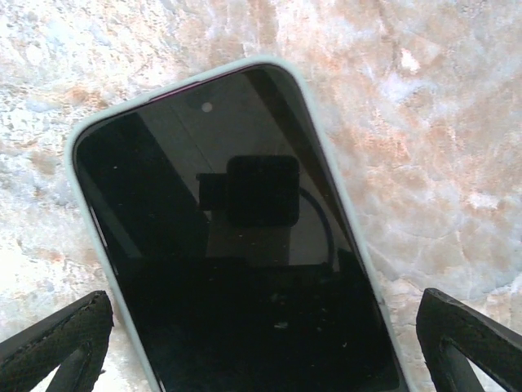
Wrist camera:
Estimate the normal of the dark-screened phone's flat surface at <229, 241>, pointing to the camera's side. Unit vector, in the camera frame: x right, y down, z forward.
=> x=0.06, y=0.01, z=-1.00
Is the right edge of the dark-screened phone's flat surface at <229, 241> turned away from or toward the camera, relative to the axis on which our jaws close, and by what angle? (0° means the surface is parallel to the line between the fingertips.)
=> away from the camera by 4 deg
